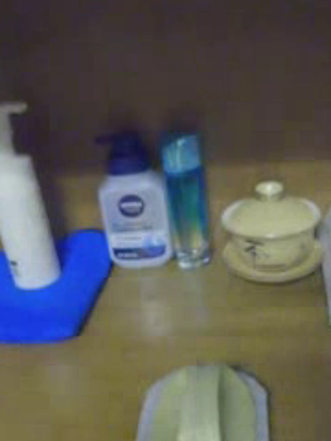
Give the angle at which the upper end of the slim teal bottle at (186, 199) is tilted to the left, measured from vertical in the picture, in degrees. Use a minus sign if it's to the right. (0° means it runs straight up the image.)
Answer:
7
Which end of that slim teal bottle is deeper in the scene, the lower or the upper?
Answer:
Lower.
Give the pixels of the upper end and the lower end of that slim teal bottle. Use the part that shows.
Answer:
(178, 130) and (194, 269)
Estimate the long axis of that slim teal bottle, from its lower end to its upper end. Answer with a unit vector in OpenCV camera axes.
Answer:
(-0.11, -0.84, -0.53)
